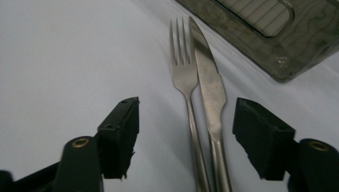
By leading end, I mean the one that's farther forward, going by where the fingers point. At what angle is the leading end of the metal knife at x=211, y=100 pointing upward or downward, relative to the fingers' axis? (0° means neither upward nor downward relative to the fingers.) 51° up
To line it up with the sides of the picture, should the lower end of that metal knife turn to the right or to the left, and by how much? turn it 9° left
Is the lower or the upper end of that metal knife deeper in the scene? upper
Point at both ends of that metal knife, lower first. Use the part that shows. x=224, y=191 and x=197, y=15
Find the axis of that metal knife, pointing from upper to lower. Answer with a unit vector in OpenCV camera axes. [0.06, 0.93, -0.36]
